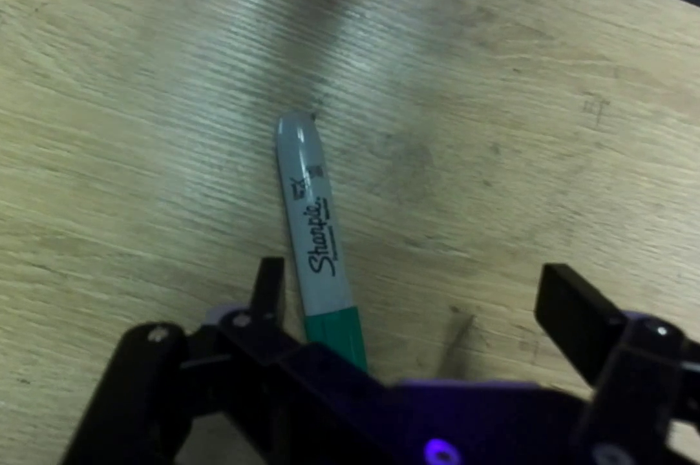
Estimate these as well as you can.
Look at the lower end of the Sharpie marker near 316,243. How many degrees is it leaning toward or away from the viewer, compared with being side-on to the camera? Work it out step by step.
Ends: lower 343,374; upper 290,112
Axis, upper to lower (right, down, forward): (0.20, 0.97, -0.10)
Result: 6 degrees toward the viewer
